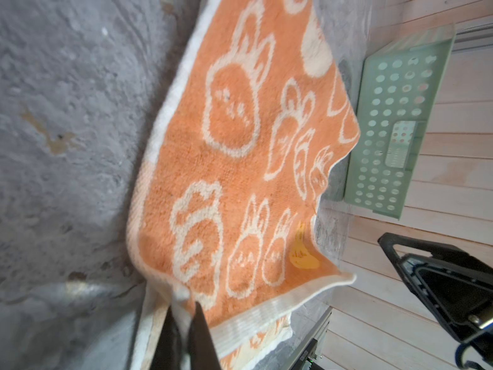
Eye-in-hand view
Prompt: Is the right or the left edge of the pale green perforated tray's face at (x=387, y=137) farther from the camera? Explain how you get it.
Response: Normal (right, down, forward): [-0.62, 0.41, -0.67]
Result: The left edge

